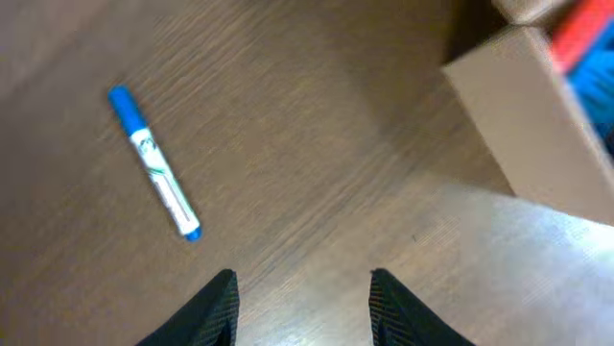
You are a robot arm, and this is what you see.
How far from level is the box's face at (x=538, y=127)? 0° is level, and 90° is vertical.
89 deg

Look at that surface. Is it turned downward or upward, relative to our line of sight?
Downward

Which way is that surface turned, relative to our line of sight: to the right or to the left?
To the left

